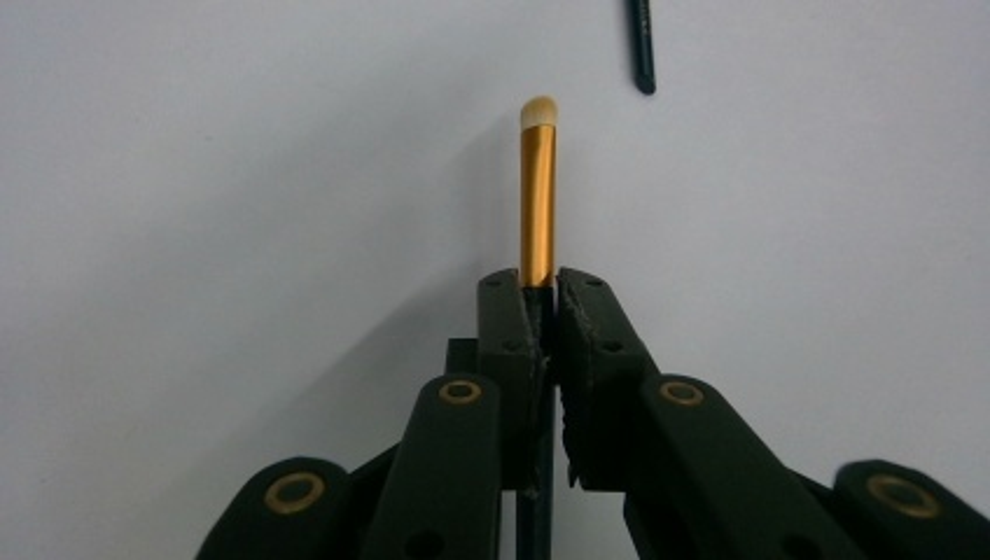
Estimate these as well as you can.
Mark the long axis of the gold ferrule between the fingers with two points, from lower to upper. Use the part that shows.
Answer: 537,286 and 538,127
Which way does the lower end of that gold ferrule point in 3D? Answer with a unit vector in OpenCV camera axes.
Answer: x=0.00, y=0.99, z=0.12
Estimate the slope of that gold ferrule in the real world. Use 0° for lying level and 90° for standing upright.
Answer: 17 degrees
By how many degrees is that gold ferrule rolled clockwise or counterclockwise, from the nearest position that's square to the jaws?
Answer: 0 degrees
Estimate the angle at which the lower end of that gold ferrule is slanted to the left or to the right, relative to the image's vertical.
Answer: 0 degrees
